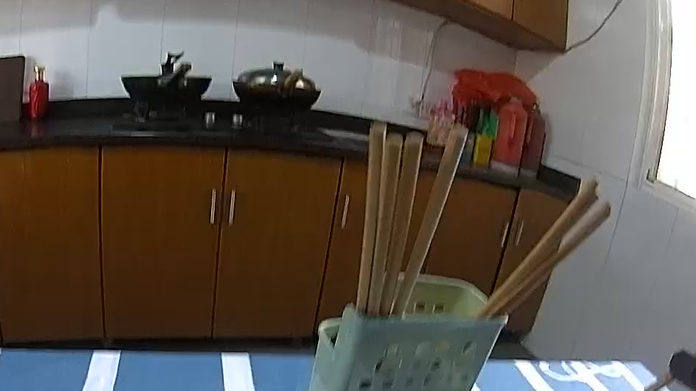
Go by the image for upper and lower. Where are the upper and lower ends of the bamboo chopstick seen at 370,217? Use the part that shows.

377,121 and 360,312

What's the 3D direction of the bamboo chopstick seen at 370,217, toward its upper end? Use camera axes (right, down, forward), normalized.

(0.04, -0.81, -0.59)

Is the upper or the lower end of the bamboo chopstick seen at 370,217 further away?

Lower

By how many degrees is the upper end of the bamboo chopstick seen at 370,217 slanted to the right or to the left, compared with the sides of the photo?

Right by 5°

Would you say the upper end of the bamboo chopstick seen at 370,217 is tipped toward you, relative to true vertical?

Yes

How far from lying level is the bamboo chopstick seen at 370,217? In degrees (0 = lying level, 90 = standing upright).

63°

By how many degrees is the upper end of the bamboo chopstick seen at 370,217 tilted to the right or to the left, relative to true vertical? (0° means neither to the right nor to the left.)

Left by 5°

